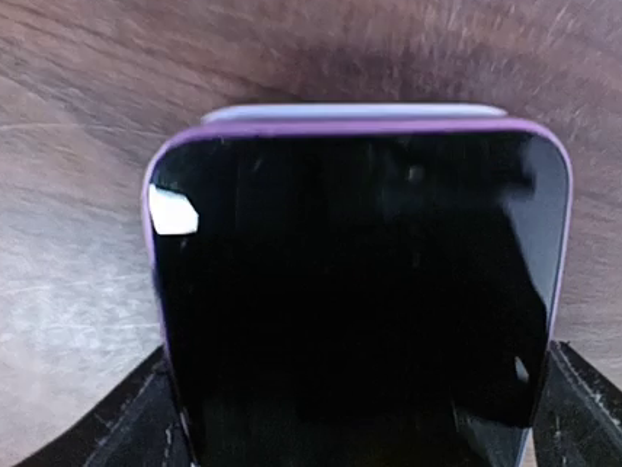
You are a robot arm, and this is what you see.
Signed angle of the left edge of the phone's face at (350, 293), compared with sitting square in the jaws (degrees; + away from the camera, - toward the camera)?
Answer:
-7
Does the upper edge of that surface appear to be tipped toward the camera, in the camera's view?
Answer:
yes
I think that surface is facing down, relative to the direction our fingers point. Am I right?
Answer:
no
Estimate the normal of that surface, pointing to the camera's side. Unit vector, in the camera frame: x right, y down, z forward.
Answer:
x=0.01, y=0.28, z=-0.96
